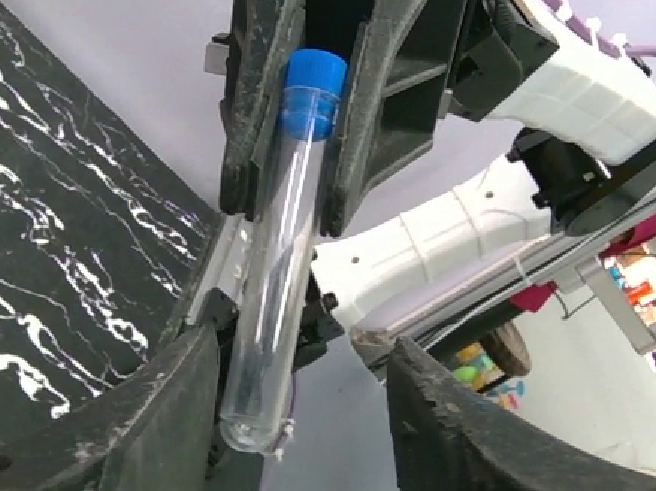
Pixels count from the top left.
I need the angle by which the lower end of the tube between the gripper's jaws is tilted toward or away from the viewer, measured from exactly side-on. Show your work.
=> Ends: lower [246, 452]; upper [318, 50]
Axis, upper to lower (right, down, forward): (-0.17, 0.98, -0.11)
Result: Toward the viewer by 6°
